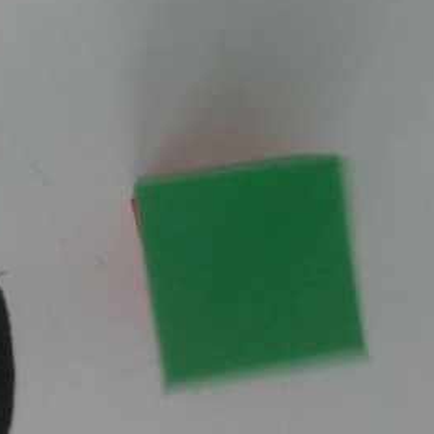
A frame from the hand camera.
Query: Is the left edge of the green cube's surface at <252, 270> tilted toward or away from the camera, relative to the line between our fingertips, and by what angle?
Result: toward by 4°
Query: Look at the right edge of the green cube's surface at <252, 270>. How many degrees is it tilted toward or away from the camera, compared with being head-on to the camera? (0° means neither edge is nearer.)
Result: away by 7°
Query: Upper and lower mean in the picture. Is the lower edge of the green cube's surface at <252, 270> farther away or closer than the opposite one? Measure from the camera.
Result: farther away
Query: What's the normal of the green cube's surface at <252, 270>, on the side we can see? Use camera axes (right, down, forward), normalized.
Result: [0.07, 0.18, -0.98]
